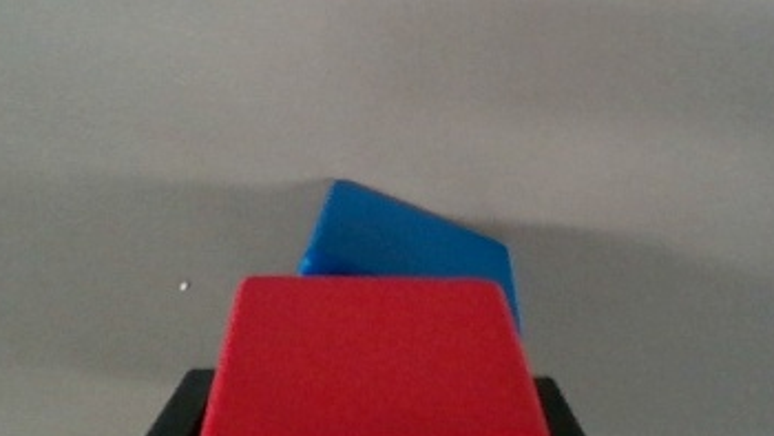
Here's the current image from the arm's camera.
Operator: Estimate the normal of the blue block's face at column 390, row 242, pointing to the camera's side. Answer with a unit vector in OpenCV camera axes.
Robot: [0.39, -0.76, -0.52]
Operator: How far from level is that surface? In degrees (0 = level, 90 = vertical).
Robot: 80 degrees.
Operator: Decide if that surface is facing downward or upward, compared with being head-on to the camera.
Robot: Upward.
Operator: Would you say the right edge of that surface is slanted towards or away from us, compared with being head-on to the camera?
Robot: Away from us.
